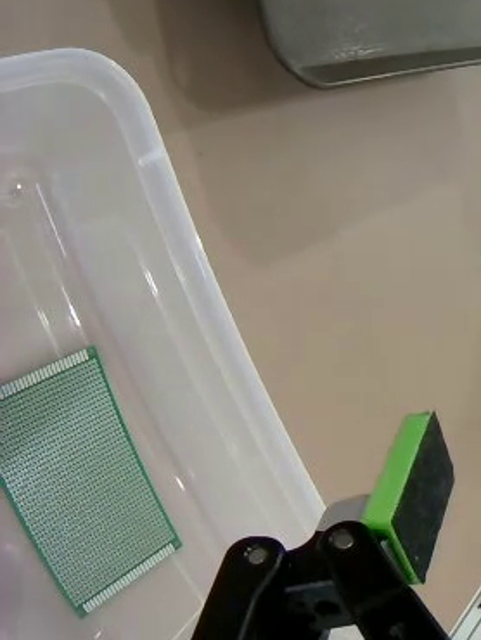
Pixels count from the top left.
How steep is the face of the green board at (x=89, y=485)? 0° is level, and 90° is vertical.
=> 0°
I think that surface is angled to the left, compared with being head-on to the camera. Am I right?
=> no
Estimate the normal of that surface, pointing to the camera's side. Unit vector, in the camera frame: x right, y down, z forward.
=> (0.57, -0.05, -0.82)
